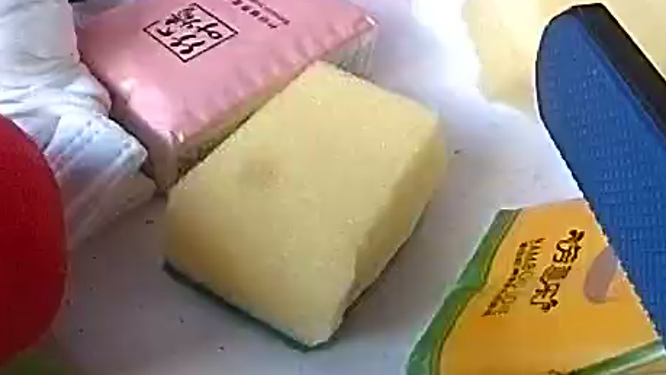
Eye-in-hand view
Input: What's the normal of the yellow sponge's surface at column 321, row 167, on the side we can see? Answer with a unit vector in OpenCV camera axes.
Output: (0.13, -0.63, -0.76)
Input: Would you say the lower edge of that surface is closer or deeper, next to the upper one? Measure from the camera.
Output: closer
